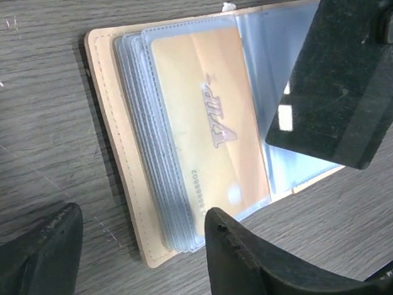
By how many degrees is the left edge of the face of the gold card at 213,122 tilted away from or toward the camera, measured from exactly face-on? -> Toward by 43°
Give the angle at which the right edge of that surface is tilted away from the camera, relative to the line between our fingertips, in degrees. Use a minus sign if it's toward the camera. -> 33
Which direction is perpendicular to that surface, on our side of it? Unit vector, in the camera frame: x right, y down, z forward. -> [0.65, -0.03, -0.76]
